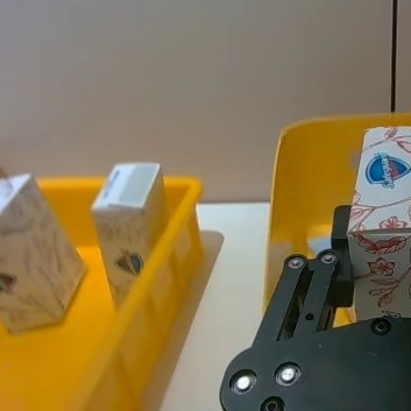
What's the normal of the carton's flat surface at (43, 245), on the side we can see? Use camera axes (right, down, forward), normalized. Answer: x=0.95, y=-0.20, z=-0.23
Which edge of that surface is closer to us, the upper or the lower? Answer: lower
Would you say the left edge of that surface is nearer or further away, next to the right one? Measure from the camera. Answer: nearer
